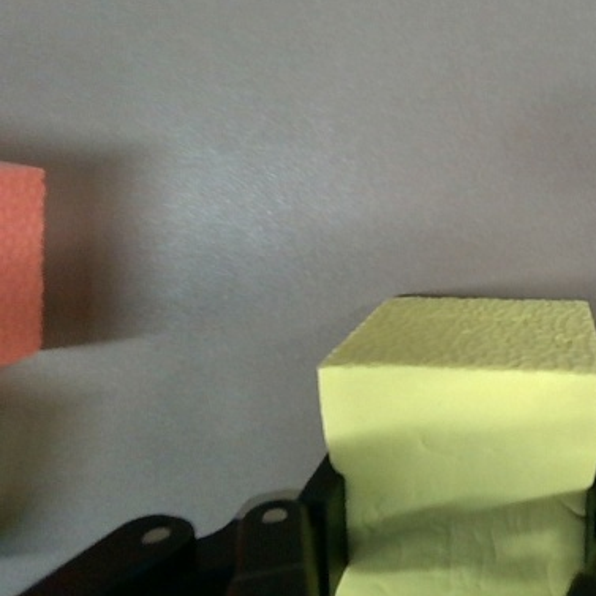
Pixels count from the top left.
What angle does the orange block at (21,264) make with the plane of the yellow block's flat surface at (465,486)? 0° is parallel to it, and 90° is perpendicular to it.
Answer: 1°
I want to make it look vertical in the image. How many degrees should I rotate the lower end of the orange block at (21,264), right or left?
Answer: 0°
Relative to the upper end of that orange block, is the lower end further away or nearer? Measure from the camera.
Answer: Further away
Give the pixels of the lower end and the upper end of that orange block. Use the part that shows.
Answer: (21,364) and (22,164)
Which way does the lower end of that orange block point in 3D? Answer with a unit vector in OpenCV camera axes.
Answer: x=-0.06, y=0.96, z=0.27
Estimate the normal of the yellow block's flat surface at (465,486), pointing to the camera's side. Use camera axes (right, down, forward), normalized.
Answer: x=-0.35, y=0.25, z=-0.90
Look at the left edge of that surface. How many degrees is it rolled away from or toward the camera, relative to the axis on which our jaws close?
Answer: 2° away
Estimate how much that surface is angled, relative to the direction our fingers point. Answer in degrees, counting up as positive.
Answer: -5
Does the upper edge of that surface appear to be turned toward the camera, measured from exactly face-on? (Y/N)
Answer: Y
